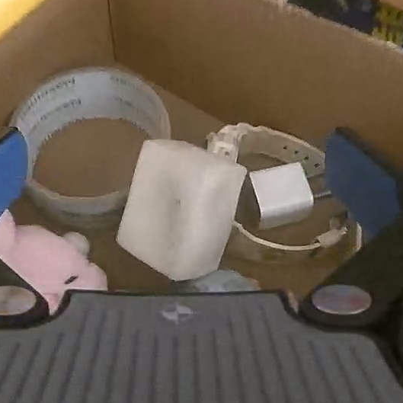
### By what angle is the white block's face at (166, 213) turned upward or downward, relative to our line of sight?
Down by 2°.

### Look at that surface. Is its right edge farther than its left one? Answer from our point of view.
No.

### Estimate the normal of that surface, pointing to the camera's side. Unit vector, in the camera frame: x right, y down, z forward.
(-0.50, 0.01, -0.86)

